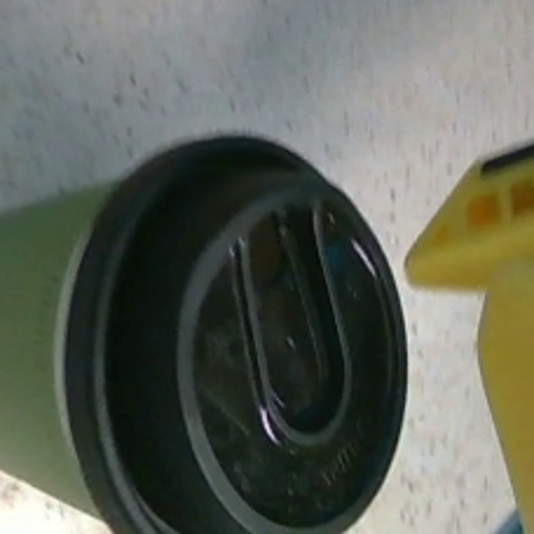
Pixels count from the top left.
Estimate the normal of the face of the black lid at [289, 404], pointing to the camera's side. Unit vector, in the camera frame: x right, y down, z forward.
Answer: x=0.74, y=-0.02, z=-0.67
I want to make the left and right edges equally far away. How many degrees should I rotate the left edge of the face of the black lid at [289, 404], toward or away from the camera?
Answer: turn it 49° away from the camera
